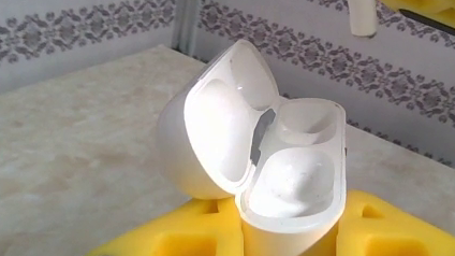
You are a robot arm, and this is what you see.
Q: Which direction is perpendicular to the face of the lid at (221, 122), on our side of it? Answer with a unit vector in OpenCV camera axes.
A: [0.81, -0.39, -0.44]
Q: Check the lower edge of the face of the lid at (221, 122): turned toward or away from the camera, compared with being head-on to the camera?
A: toward the camera
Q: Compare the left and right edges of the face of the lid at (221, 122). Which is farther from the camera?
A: the right edge
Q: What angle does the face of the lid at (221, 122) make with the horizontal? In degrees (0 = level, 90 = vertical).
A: 47°
